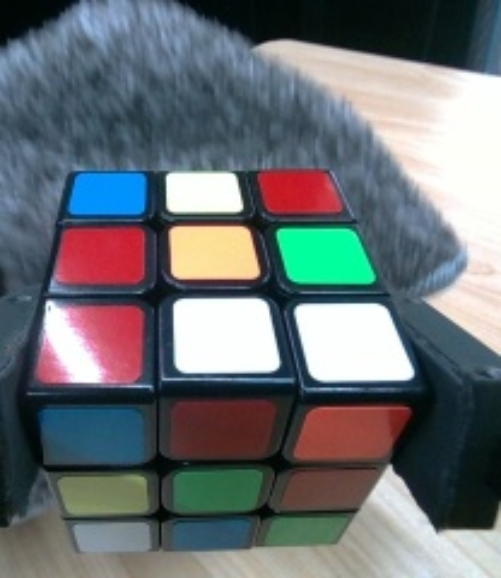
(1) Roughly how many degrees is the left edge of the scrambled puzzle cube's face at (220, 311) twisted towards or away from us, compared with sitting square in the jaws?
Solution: towards by 2 degrees
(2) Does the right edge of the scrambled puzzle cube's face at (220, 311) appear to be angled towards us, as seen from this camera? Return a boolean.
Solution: false
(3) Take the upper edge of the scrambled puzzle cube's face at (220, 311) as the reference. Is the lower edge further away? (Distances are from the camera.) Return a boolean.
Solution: false
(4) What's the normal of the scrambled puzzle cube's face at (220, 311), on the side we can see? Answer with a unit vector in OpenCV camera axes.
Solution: [0.16, -0.66, -0.73]
